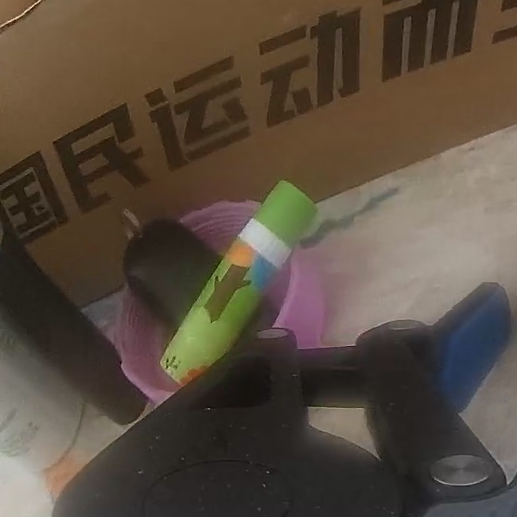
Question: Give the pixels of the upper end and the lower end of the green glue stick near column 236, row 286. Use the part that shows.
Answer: column 302, row 192 and column 177, row 382

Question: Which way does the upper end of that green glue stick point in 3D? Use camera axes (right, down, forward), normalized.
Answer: (0.60, -0.80, 0.05)

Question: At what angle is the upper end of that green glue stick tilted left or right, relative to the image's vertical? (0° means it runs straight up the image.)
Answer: Right by 33 degrees.

